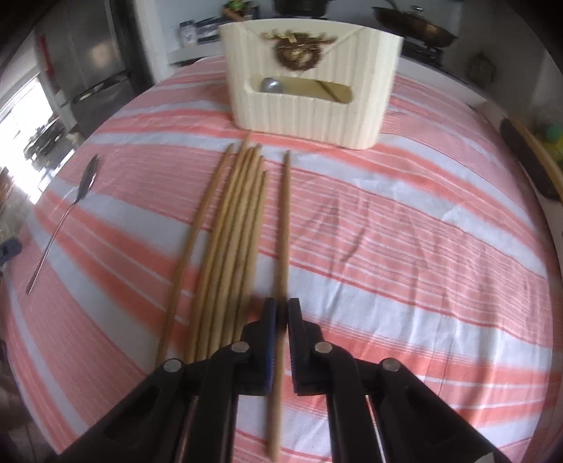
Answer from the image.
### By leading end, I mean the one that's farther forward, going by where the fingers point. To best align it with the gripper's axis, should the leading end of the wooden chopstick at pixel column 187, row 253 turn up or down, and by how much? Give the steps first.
Ends: upper column 231, row 144; lower column 159, row 366
Axis, lower to upper (right, down, forward): x=0.13, y=-0.84, z=0.52
Fingers: x=0.00, y=-0.19, z=0.98
Result: turn it down by 47 deg

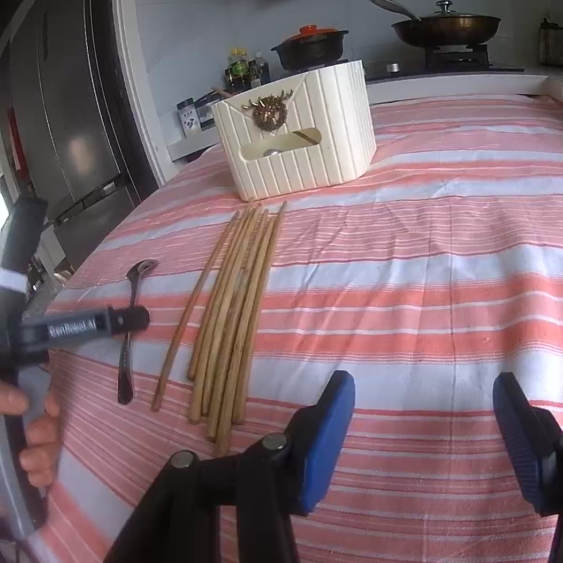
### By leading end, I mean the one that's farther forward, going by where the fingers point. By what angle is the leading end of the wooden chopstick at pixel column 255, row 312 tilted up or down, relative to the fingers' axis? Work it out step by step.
Ends: upper column 285, row 202; lower column 237, row 424
Axis, lower to upper (right, down, forward): x=0.12, y=-0.63, z=0.77
Fingers: x=0.40, y=-0.23, z=0.89
Result: up by 27 deg

